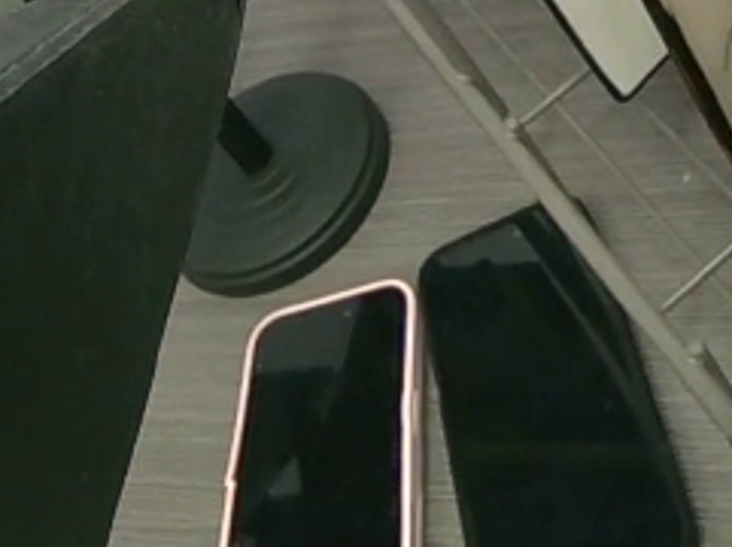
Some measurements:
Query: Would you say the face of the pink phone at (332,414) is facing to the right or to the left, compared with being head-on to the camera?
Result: left
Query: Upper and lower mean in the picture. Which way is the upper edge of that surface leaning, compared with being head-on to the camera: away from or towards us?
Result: away
